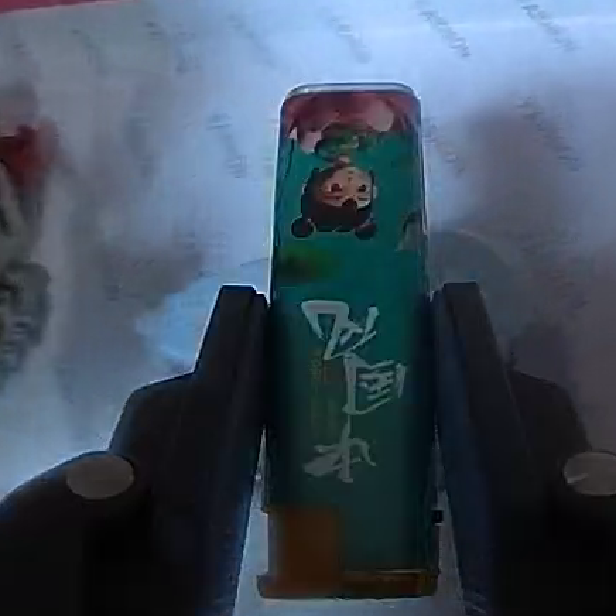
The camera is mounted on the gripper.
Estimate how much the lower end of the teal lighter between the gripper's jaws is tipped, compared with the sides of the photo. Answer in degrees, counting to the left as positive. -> -2
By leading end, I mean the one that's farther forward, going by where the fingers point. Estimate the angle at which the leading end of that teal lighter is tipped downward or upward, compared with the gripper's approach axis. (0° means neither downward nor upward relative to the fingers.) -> up by 41°
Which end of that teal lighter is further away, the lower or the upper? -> upper
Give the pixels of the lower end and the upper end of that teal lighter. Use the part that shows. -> (359, 598) and (340, 87)
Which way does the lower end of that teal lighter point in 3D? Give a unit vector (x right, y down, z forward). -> [0.01, 0.94, -0.34]
